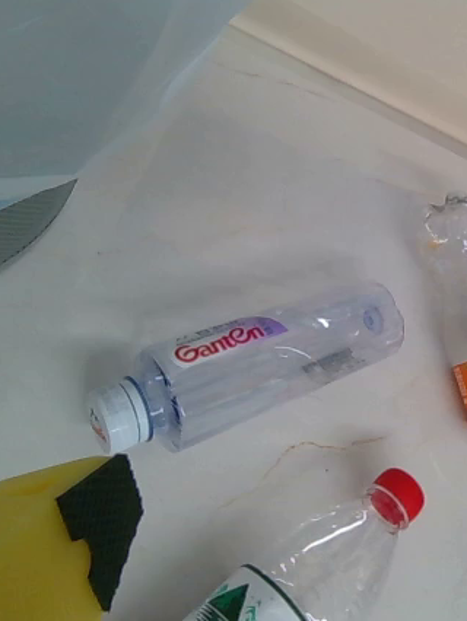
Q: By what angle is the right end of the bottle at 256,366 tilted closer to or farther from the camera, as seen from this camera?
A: 28 degrees farther
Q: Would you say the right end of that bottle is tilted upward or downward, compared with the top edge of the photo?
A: Up
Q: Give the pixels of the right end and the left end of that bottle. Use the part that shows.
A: 397,310 and 93,431
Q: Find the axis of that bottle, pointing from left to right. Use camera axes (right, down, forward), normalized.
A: (0.86, -0.27, 0.43)
